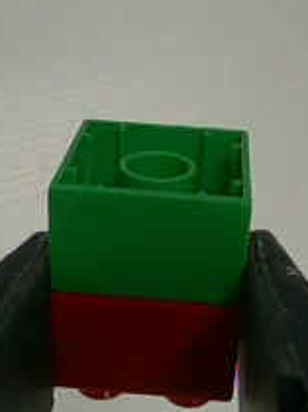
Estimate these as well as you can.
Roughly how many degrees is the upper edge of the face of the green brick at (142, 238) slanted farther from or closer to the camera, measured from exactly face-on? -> 30° closer.
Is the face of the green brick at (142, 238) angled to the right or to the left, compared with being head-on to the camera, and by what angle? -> 7° left.
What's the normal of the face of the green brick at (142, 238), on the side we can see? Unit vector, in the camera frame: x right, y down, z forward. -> (-0.10, 0.46, -0.88)
